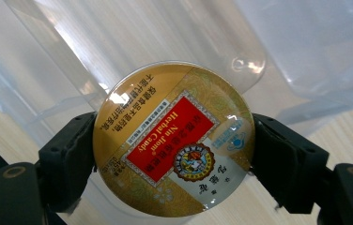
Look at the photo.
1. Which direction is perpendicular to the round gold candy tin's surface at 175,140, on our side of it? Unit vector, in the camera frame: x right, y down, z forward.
(0.10, 0.14, -0.99)
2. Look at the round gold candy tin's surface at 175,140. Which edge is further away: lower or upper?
Lower
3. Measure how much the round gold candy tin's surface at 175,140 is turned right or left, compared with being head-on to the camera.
6° right
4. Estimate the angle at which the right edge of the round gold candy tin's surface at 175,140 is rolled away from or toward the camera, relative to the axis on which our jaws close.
1° toward
